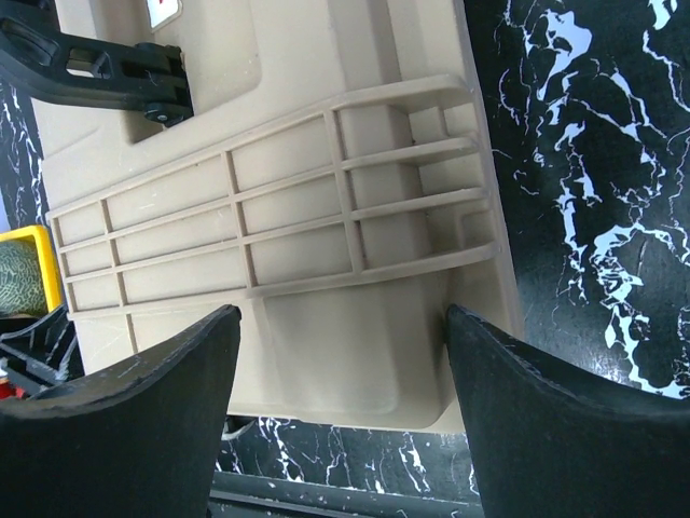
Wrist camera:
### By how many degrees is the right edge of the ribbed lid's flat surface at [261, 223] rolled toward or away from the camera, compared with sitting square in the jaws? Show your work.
Normal (right, down, forward): (-0.48, 0.15, -0.86)
Line between the fingertips: (1.00, -0.01, -0.01)
Result: Toward the camera by 28 degrees.

